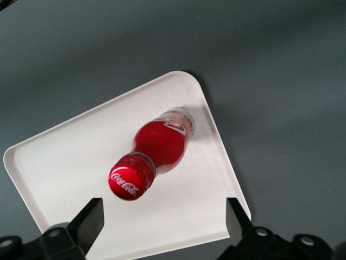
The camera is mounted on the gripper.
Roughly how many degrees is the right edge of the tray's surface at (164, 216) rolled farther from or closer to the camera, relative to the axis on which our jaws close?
9 deg closer.

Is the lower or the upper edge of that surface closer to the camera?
Upper.

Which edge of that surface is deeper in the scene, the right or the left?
Left.

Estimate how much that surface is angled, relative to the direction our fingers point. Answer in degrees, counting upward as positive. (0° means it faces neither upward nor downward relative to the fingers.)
-6

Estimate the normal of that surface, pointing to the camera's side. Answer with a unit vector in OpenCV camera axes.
(-0.17, 0.23, -0.96)

